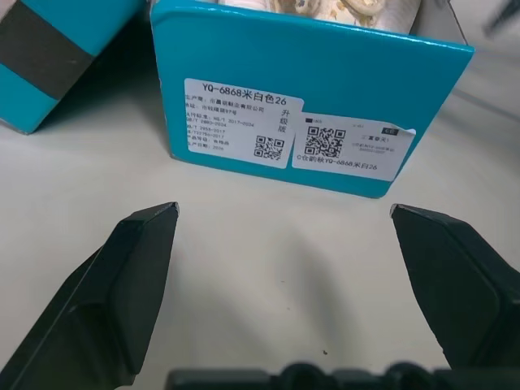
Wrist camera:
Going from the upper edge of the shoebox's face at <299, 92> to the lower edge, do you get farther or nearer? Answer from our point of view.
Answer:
Farther.
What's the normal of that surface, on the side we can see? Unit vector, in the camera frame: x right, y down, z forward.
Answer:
[-0.15, 0.75, -0.64]
